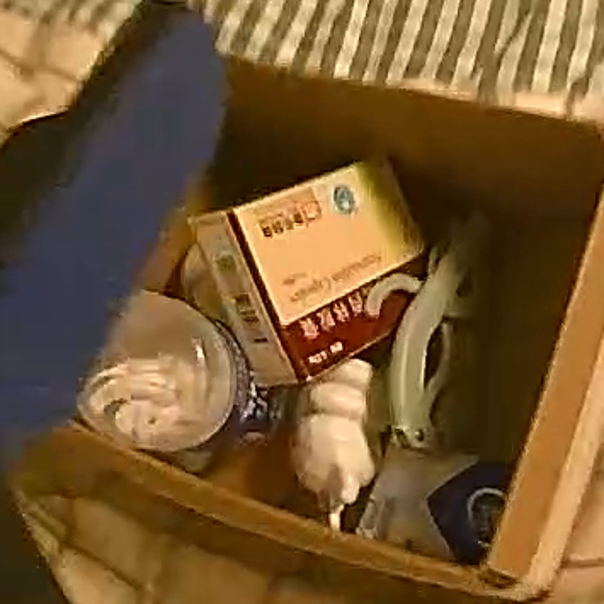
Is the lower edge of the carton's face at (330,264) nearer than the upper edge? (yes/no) Yes
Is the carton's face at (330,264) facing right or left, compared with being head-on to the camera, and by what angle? 46° right
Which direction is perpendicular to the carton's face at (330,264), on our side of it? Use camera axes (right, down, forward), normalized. (0.69, -0.17, -0.71)
